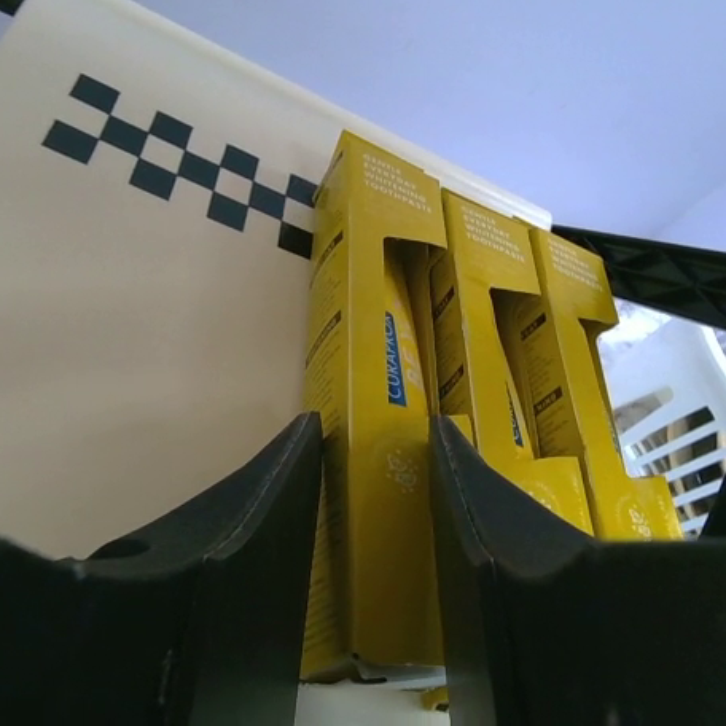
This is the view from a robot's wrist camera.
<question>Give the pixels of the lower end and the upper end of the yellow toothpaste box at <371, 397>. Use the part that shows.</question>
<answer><372, 678> and <370, 133></answer>
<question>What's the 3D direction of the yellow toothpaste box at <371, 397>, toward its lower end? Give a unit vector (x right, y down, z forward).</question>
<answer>(-0.01, 0.80, -0.59)</answer>
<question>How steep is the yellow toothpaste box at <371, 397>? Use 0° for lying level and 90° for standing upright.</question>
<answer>3 degrees.</answer>
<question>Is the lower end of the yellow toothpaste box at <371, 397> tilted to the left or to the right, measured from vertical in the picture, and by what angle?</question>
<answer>0 degrees.</answer>
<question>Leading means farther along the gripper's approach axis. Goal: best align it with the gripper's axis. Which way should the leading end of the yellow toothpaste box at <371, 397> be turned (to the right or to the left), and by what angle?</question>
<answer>Turn it right by 2 degrees.</answer>
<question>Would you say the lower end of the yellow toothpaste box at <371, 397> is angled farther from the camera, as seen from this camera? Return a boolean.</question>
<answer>False</answer>
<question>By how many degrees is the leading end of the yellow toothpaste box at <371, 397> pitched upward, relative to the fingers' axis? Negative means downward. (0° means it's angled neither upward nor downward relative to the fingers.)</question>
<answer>2</answer>
